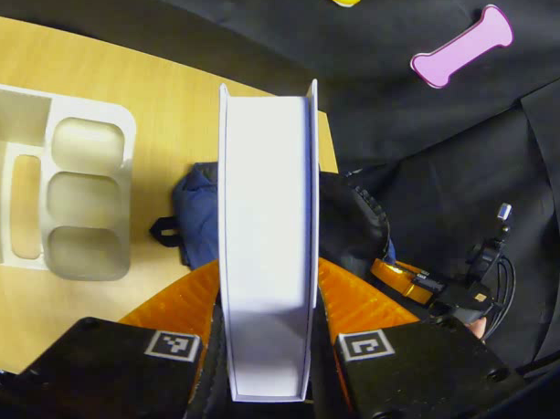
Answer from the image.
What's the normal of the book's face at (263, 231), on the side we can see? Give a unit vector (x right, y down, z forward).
(0.01, 0.10, -0.99)
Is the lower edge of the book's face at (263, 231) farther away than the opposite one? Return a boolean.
True
